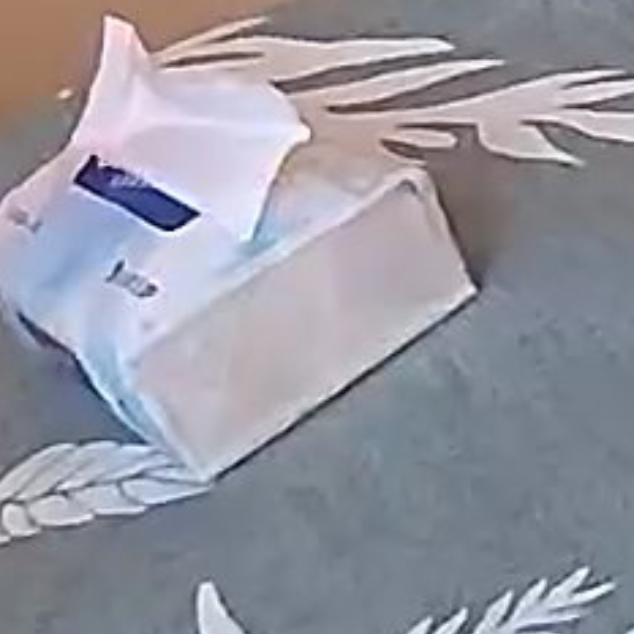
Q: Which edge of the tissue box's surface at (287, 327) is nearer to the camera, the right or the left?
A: The left edge.
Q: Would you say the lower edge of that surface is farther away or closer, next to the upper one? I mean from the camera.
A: Farther away.
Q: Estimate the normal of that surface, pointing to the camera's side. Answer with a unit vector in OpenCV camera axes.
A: [0.44, 0.21, -0.87]
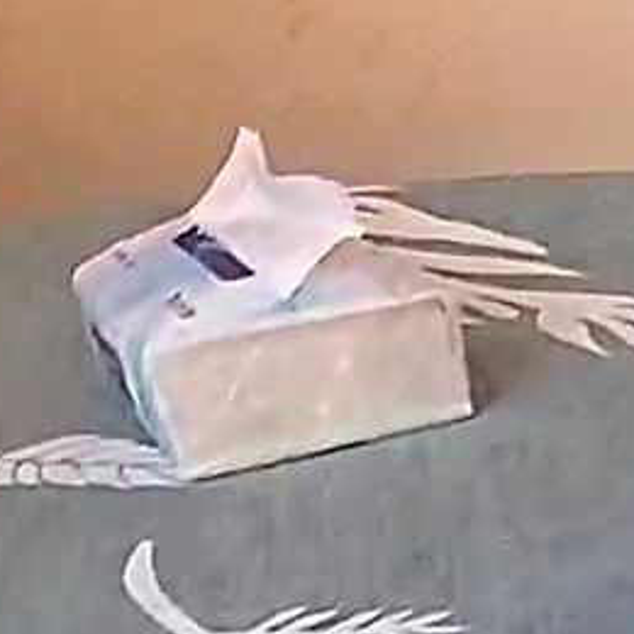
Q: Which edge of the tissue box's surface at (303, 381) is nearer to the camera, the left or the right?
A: The left edge.
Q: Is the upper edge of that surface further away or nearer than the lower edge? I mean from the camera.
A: Nearer.
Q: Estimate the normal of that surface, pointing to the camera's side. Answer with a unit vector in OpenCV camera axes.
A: [0.26, 0.17, -0.95]
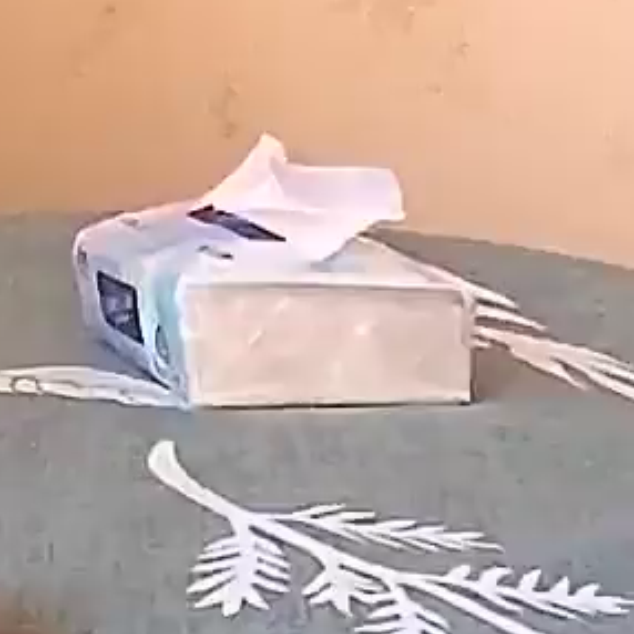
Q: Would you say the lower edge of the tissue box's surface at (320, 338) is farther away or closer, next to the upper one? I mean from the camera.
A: Farther away.
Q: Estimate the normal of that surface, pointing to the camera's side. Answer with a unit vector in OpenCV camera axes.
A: [0.36, 0.13, -0.93]
